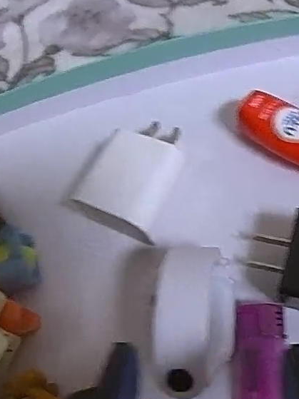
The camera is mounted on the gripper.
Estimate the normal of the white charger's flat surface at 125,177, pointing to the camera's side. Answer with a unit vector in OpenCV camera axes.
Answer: (-0.23, -0.44, -0.87)
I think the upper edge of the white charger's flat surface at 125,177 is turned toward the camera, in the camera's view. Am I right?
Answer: nope
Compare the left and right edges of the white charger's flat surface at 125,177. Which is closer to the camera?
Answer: right
